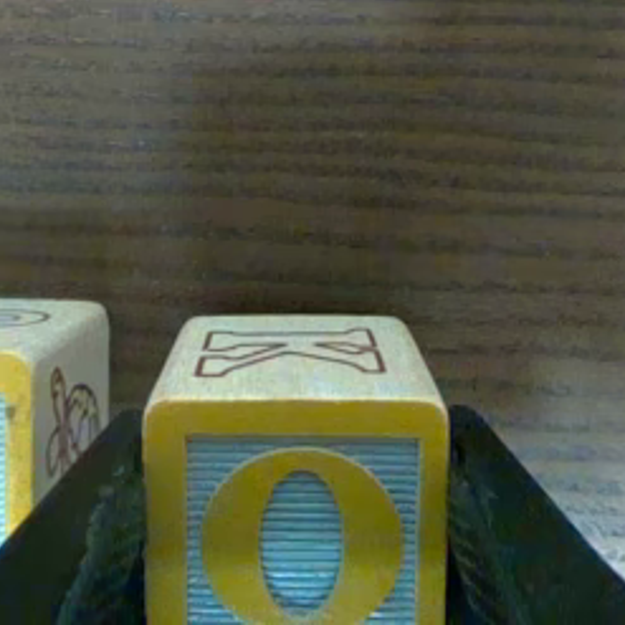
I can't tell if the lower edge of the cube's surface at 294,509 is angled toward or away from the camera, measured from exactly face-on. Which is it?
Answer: away from the camera
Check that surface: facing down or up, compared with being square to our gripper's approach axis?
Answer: up
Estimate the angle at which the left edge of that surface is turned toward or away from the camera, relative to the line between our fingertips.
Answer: 0°
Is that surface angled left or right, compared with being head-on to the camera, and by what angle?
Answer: right by 1°
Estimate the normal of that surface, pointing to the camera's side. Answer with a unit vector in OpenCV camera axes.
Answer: [0.03, 0.17, -0.98]
